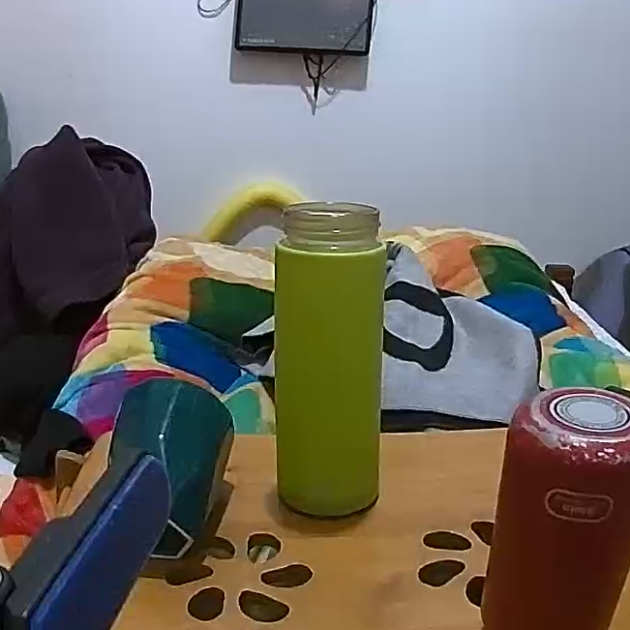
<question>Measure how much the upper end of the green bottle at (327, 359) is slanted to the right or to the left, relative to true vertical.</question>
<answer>1° to the left.</answer>
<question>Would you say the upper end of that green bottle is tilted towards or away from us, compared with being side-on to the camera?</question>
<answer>Towards us.</answer>
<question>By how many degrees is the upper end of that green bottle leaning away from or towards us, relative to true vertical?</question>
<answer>1° away from us.</answer>
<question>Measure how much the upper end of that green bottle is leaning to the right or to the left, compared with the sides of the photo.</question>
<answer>0°.</answer>
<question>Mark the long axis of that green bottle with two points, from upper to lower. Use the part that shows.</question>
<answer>(328, 202) and (331, 516)</answer>
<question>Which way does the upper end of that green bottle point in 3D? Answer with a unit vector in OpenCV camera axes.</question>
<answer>[0.00, -0.96, -0.29]</answer>
